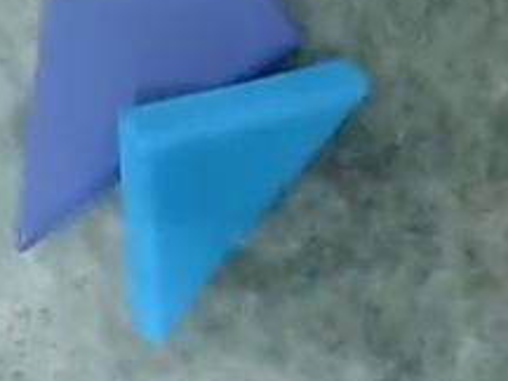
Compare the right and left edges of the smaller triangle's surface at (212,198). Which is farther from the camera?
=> right
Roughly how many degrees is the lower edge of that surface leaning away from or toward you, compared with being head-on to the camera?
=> away by 32 deg
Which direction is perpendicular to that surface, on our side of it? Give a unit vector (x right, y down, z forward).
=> (0.44, 0.48, -0.76)
